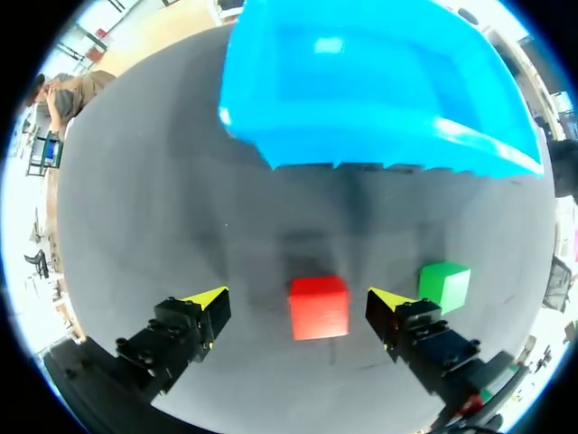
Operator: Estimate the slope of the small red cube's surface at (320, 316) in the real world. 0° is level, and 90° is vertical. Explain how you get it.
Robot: Normal (right, down, forward): [-0.03, -0.01, -1.00]
Up: [-0.06, 0.01, -1.00]
Result: 2°
